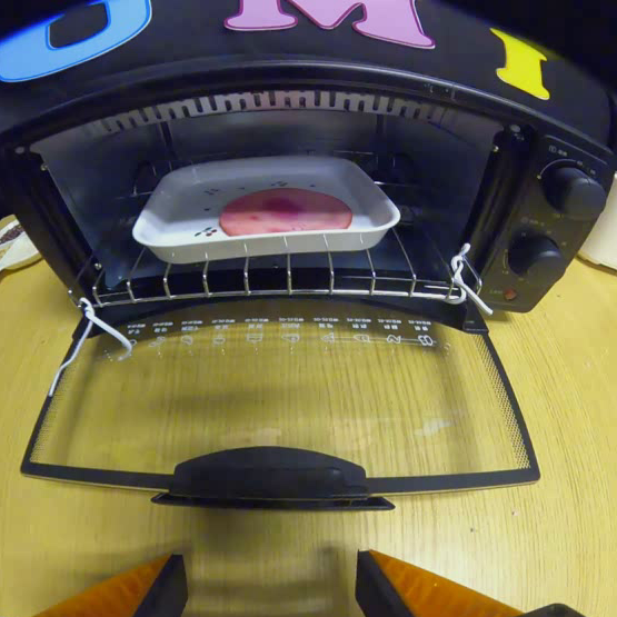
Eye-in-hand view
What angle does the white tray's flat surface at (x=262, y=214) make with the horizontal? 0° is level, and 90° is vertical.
1°
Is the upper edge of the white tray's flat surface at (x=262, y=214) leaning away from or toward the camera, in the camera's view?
Away
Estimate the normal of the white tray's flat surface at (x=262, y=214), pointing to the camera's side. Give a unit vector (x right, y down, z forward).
[0.04, -0.66, -0.75]
